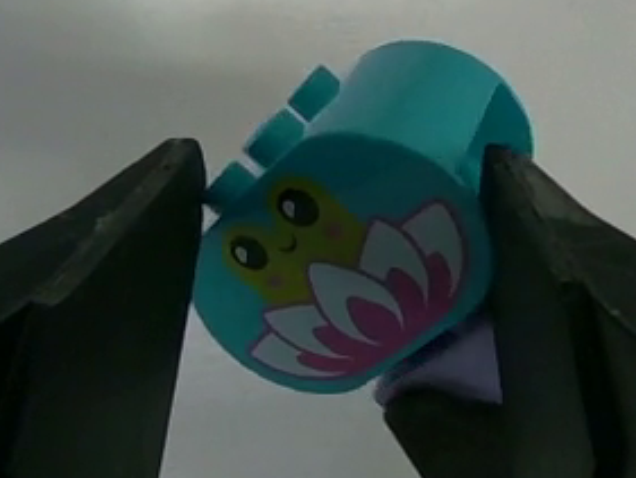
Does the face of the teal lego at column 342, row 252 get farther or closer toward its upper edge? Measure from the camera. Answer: Closer
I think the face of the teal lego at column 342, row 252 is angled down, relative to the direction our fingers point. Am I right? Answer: No
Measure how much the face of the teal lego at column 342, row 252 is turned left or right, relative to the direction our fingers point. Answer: Left by 10°
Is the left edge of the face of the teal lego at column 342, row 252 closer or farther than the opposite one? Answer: Farther
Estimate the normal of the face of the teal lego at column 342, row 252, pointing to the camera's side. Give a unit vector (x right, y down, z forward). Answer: (-0.21, 0.56, -0.80)
